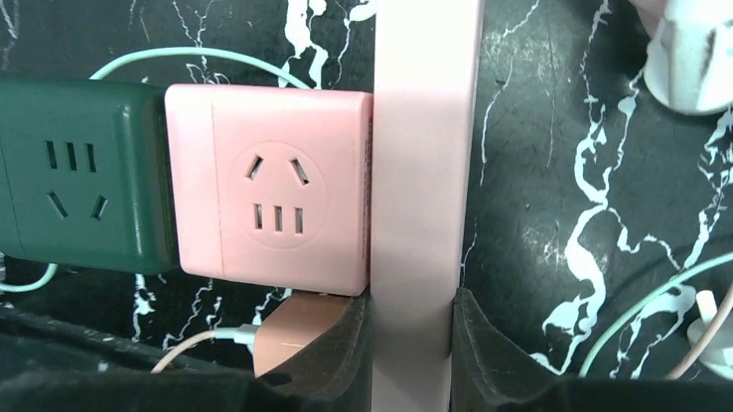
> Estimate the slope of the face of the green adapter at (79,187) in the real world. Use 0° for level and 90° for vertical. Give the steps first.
Normal (right, down, forward): [-0.19, 0.20, -0.96]
Up: [-0.23, 0.20, -0.95]
Result: 2 degrees.
